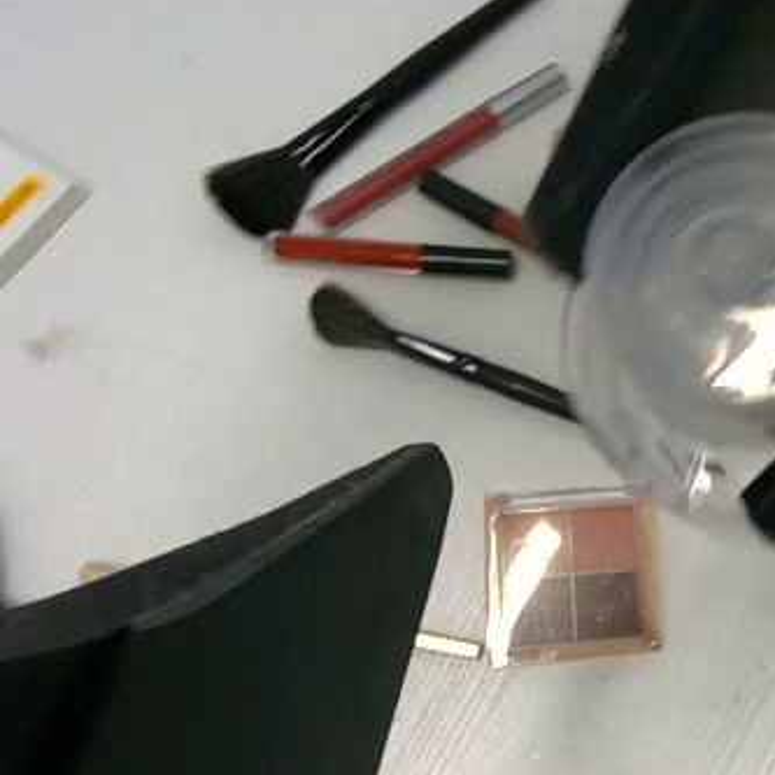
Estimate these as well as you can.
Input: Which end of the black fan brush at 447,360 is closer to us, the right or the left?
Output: Right.
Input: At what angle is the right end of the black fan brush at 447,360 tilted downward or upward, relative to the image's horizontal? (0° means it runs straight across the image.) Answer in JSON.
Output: {"direction": "down", "degrees": 20}
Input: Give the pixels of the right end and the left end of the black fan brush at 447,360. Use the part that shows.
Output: 577,408 and 307,308
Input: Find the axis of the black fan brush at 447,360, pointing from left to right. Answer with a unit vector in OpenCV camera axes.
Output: (0.90, 0.35, -0.27)
